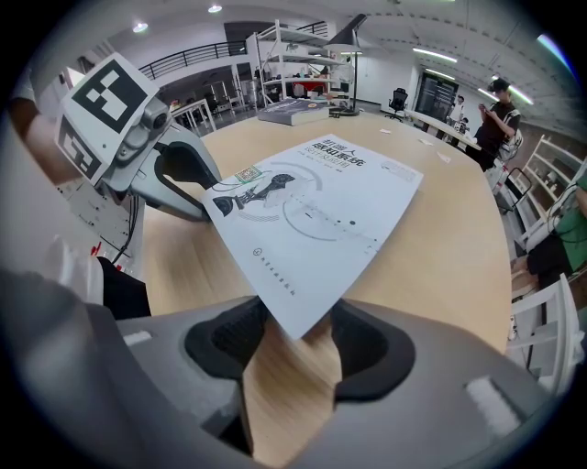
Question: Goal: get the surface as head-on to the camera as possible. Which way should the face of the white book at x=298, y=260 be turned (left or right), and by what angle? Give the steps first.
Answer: Normal (right, down, forward): (-0.07, -0.53, -0.84)
Result: Turn it 2 deg right

